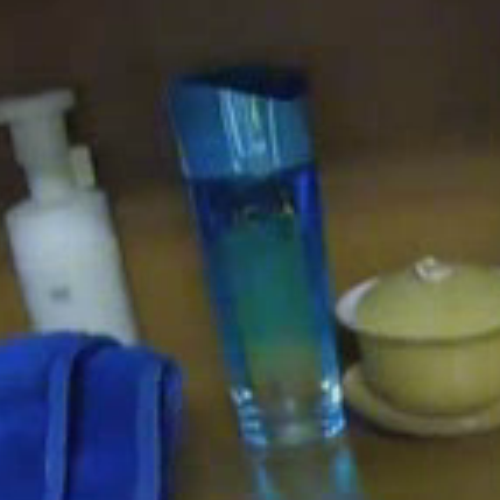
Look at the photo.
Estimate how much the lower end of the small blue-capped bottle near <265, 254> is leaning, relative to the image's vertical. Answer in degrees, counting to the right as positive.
11

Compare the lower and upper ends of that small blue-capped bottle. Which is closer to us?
The upper end.

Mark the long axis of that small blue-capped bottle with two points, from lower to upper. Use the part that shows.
<301, 444> and <231, 66>

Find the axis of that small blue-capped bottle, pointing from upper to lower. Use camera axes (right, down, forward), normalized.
x=0.16, y=0.92, z=0.35

